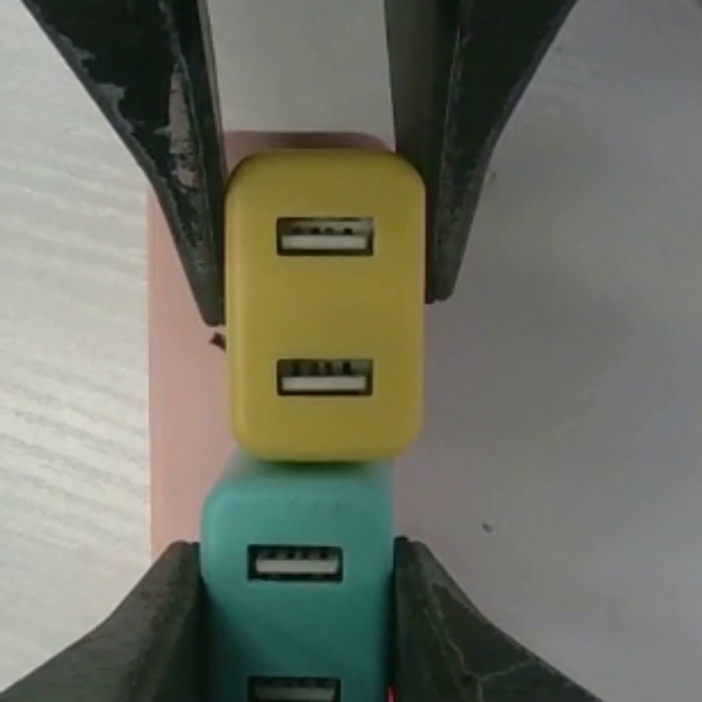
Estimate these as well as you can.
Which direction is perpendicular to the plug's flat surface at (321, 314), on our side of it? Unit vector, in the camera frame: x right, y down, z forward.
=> x=0.03, y=0.05, z=-1.00
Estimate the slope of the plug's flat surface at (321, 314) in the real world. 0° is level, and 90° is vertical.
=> 1°
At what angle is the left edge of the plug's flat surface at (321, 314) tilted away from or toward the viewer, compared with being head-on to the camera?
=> 0°
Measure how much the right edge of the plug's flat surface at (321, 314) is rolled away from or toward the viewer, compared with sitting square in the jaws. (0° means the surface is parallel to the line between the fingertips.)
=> toward the viewer by 1°
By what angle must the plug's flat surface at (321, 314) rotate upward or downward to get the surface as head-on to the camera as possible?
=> turn it upward by 1°
